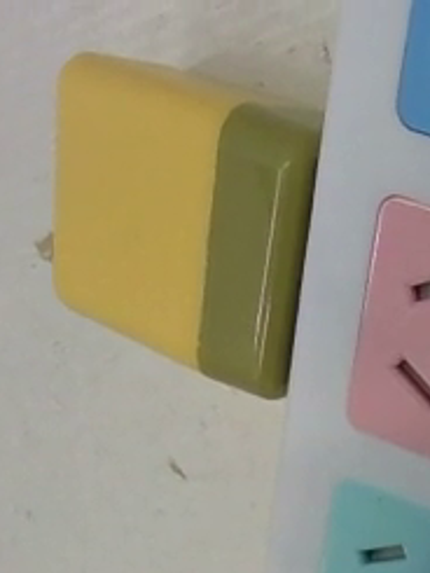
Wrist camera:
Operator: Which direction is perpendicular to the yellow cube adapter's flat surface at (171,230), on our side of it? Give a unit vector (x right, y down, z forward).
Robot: x=-0.63, y=0.17, z=-0.76
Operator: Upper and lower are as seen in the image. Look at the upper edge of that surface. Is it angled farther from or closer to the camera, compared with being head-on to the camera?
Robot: Closer to the camera.
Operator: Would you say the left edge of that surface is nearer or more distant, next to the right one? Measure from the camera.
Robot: More distant.
